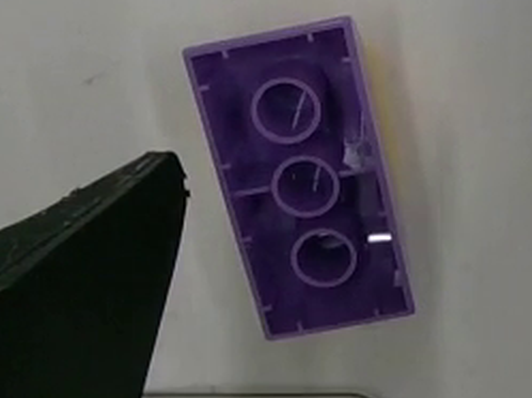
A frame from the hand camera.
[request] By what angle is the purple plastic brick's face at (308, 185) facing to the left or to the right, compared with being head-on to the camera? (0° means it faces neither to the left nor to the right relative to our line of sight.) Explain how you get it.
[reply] Normal (right, down, forward): [-0.10, 0.39, -0.91]
Result: 3° left
